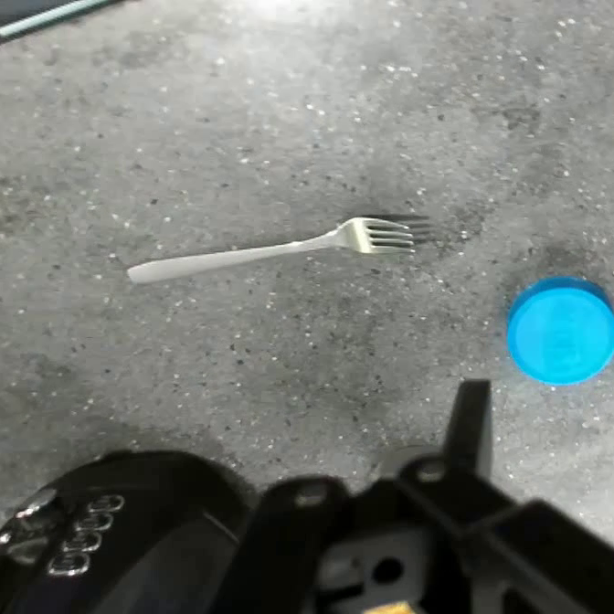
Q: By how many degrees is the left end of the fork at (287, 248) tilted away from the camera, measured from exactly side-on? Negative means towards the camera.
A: 25
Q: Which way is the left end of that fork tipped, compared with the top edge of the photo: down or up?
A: down
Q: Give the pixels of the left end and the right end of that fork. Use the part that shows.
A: (128, 275) and (425, 226)
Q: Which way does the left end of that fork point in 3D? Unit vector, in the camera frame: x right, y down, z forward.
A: [-0.91, 0.16, 0.39]
